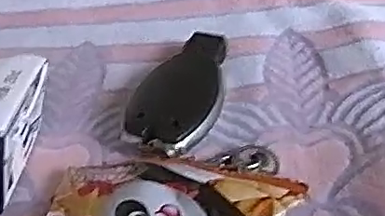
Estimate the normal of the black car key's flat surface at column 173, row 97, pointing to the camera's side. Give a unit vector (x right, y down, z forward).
x=-0.04, y=-0.75, z=-0.66
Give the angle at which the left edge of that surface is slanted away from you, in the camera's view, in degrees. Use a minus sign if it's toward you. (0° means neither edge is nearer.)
6
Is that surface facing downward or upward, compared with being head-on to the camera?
upward
